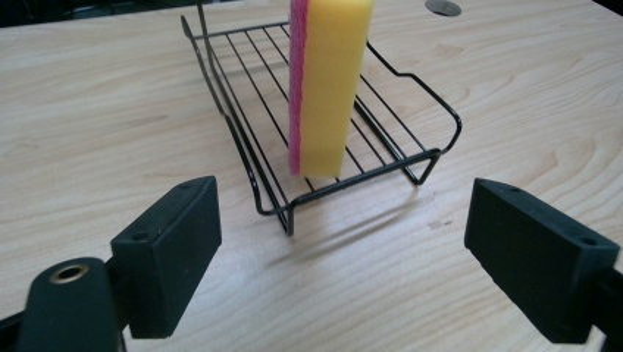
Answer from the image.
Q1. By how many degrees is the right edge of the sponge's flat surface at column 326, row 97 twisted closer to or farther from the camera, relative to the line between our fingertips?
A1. Farther by 1°.

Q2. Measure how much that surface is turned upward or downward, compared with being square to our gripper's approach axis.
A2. Down by 34°.

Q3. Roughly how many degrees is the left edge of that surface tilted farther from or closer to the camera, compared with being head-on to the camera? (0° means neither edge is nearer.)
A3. Closer by 3°.

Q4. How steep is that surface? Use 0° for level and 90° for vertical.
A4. 87°.

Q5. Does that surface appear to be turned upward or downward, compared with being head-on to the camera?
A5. Down.

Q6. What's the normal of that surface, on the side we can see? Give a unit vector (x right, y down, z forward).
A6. [0.01, 0.78, -0.62]

